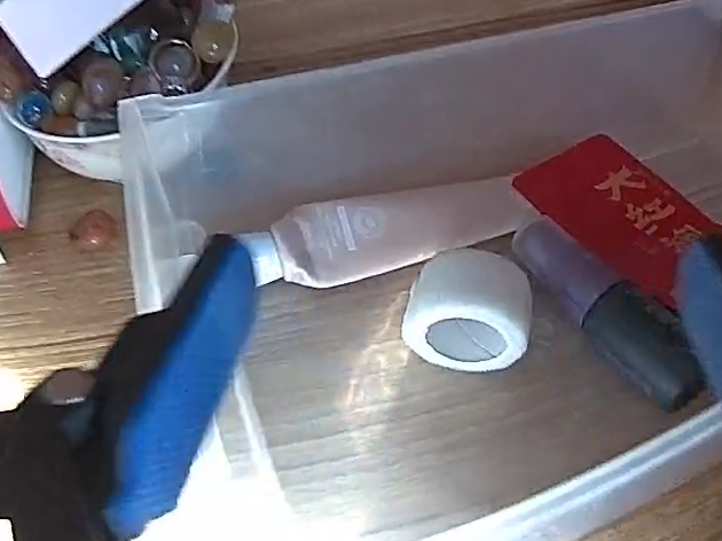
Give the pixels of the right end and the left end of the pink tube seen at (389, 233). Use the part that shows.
(528, 199) and (249, 263)
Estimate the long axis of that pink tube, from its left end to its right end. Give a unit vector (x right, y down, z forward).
(0.95, -0.23, 0.18)
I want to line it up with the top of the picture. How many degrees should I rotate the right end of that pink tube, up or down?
Turn it 13° down.
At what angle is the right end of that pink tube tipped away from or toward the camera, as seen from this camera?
14° away from the camera.
